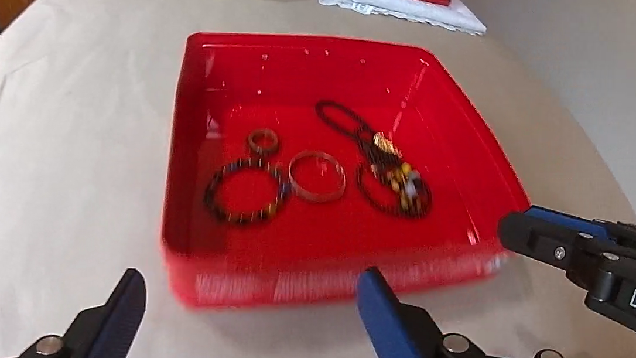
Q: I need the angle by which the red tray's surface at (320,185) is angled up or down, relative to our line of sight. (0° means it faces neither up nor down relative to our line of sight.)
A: 39 degrees up.
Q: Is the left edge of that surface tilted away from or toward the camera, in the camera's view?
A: Toward.
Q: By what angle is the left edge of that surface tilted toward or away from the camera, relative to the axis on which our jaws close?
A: 3 degrees toward.
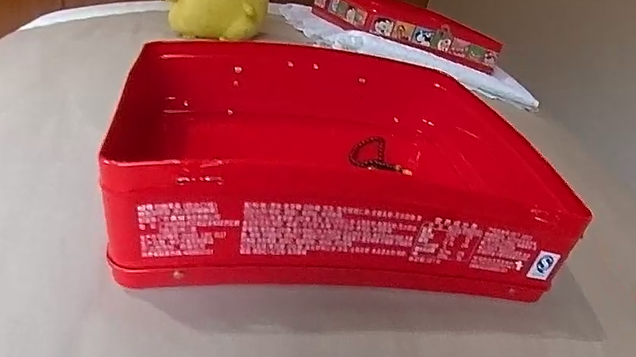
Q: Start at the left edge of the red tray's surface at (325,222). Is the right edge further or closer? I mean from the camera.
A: Further.
